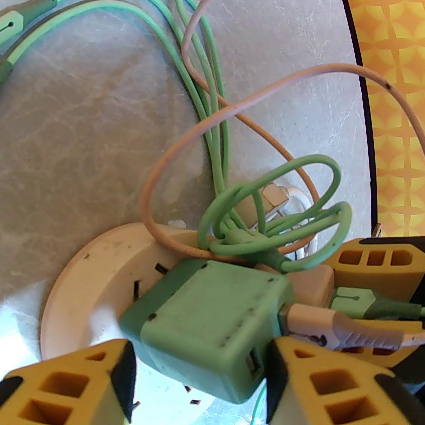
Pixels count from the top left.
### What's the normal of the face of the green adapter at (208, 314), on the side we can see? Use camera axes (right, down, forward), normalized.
(-0.19, -0.84, -0.51)

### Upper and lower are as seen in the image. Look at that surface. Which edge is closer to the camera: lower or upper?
the lower edge

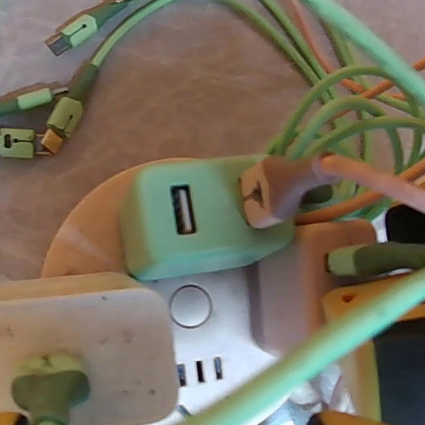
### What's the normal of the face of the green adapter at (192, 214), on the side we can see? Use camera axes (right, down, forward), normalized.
(0.28, -0.08, -0.96)

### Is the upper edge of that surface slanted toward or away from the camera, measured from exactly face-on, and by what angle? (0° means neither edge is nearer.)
4 degrees away from the camera

